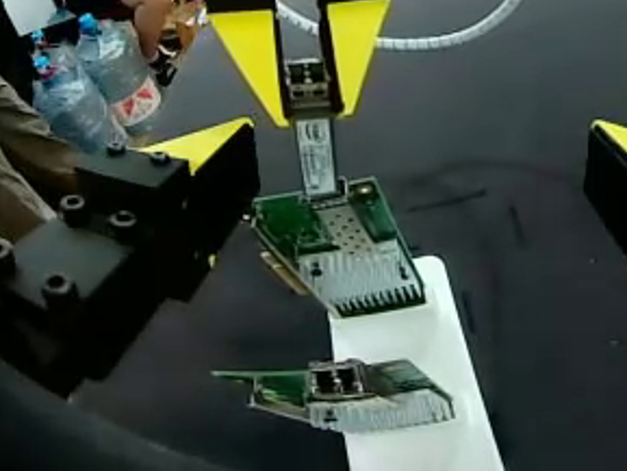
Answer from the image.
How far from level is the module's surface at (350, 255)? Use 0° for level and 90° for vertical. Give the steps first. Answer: Normal (right, down, forward): (0.03, 0.85, -0.52)
Up: (-0.33, -0.49, -0.81)
Result: 90 deg
